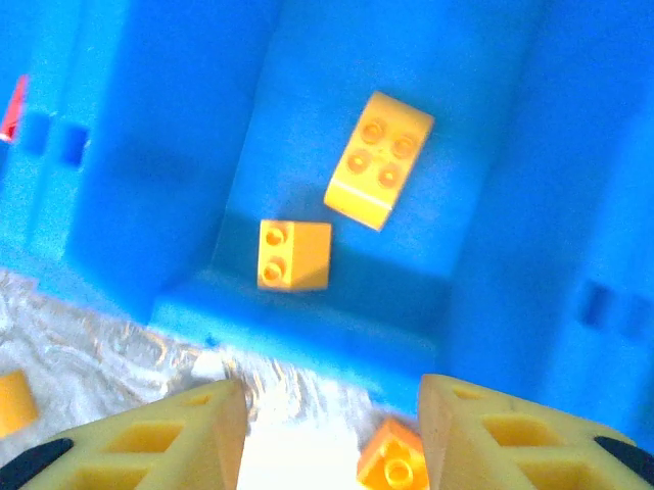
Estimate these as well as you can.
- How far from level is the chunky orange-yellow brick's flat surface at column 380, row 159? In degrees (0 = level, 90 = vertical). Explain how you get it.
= Normal (right, down, forward): x=-0.12, y=0.05, z=-0.99
Up: x=-0.09, y=0.08, z=-0.99
Result: 2°
